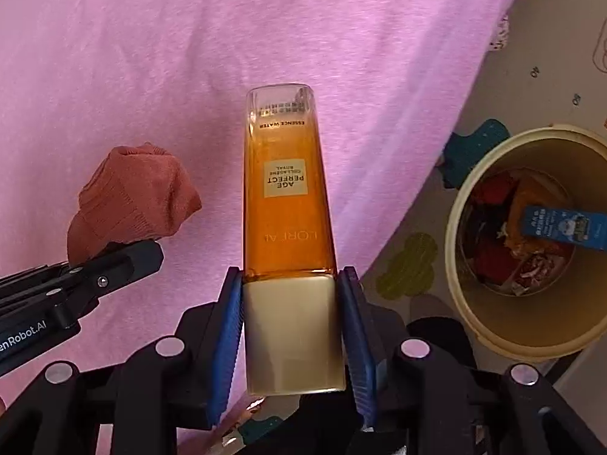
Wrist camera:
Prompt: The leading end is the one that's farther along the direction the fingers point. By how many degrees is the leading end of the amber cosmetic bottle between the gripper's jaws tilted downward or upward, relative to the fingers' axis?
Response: 47° up

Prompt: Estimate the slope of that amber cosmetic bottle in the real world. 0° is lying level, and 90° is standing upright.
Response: 22°

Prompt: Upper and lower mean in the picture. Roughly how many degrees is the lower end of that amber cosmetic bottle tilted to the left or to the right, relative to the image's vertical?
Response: 3° right

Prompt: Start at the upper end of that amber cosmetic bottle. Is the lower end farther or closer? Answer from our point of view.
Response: closer

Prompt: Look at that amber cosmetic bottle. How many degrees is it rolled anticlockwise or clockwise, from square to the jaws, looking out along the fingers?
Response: 4° anticlockwise

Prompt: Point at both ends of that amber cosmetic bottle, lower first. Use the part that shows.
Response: [294, 393] and [280, 84]

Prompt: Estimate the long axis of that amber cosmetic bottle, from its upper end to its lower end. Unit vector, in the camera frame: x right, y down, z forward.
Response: [0.06, 0.93, -0.37]

